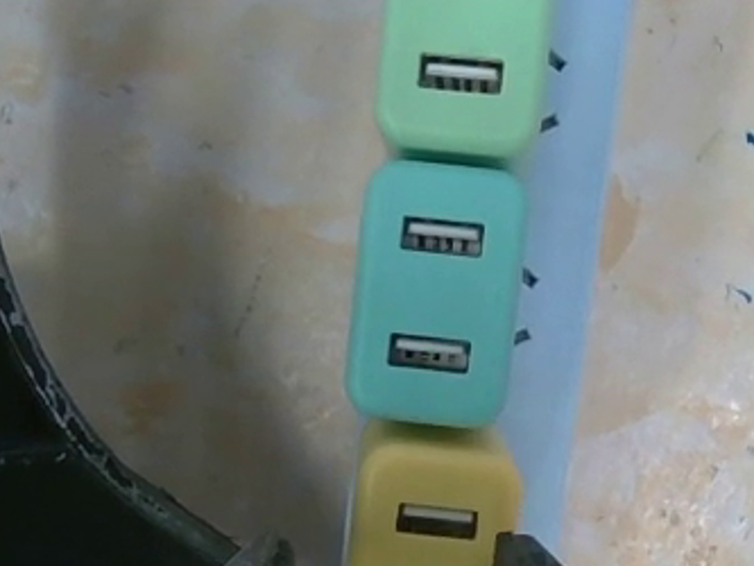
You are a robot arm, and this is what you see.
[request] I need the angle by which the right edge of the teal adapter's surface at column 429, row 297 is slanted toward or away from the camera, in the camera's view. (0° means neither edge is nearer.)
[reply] 4° toward the camera
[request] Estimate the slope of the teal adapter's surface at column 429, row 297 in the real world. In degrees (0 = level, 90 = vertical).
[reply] 2°
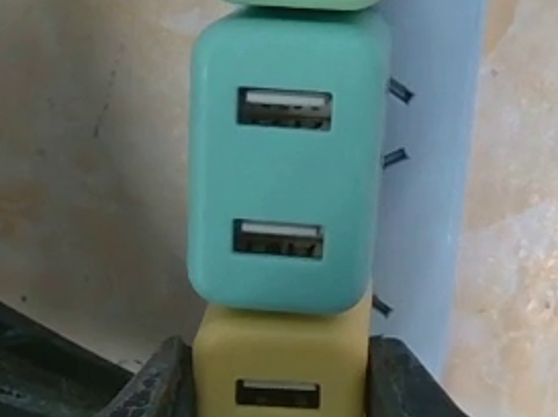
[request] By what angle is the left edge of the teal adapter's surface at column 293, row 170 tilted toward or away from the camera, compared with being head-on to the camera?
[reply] 3° away from the camera
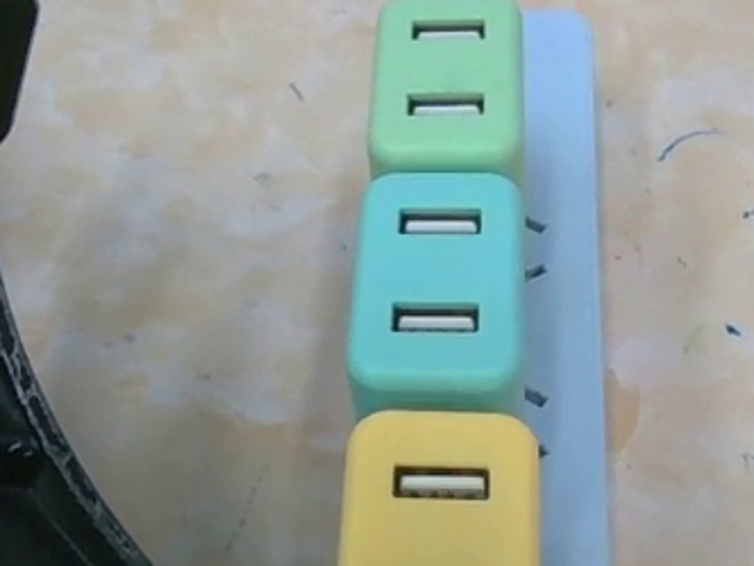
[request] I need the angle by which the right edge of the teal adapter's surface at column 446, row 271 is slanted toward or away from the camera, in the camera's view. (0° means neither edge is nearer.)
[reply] 3° toward the camera
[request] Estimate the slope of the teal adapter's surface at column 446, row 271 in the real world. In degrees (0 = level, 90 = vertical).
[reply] 1°
